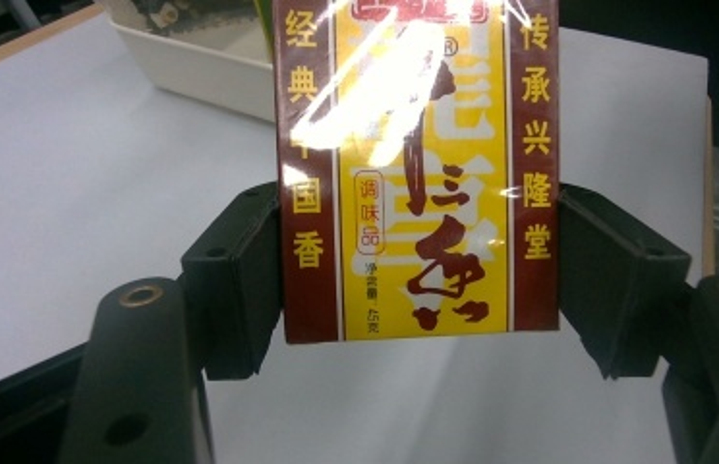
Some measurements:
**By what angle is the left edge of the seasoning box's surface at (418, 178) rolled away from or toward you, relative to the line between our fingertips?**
4° toward

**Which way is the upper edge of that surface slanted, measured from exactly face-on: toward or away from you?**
away

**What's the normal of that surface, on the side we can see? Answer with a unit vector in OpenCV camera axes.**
(-0.01, -0.11, -0.99)

